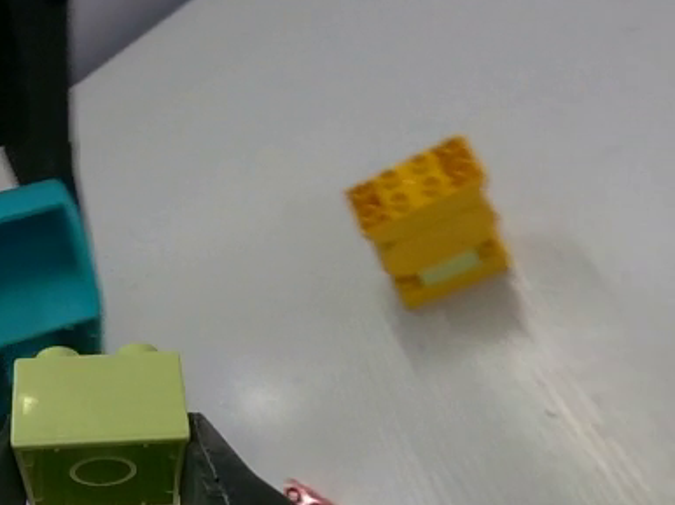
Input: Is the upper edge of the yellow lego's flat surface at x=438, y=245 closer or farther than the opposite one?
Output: closer
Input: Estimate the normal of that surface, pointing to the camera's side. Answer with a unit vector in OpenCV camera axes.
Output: [0.30, 0.77, -0.57]
